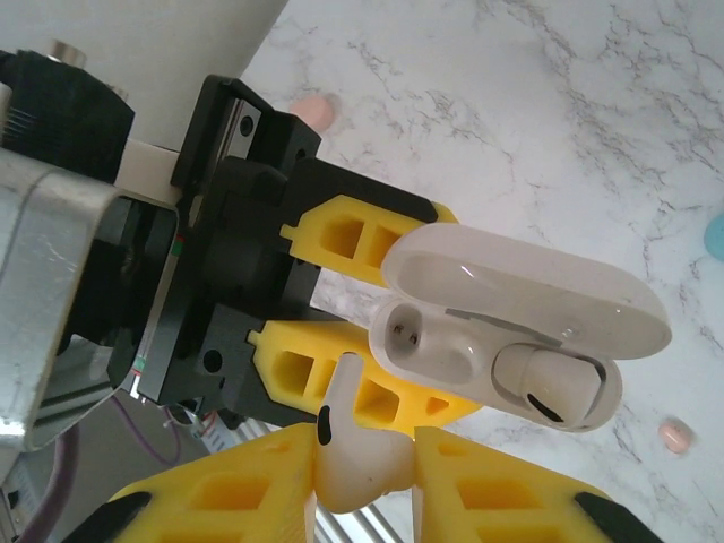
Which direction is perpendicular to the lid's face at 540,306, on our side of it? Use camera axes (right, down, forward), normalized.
[-0.34, 0.72, -0.60]
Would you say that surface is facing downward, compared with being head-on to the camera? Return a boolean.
true
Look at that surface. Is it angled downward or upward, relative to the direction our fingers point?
downward
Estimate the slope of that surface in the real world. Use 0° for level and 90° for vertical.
55°
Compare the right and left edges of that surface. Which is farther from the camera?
the left edge
